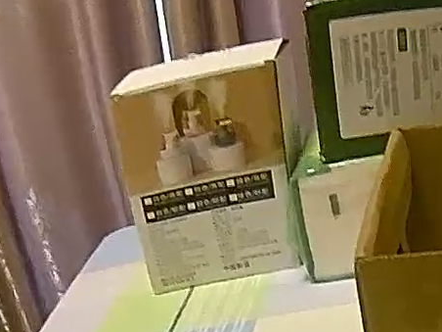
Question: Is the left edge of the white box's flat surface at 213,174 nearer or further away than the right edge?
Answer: further away

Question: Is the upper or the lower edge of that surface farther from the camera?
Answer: lower

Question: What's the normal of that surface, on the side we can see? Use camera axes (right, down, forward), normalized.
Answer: (-0.15, 0.28, -0.95)

